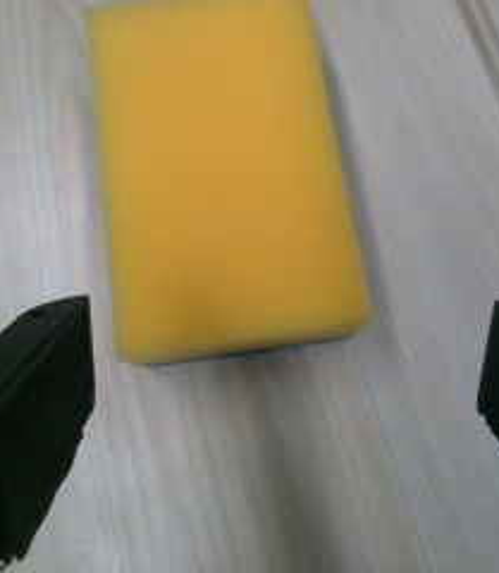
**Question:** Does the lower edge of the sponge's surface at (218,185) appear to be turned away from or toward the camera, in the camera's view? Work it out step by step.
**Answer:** Normal (right, down, forward): (-0.01, -0.21, -0.98)
Result: toward the camera

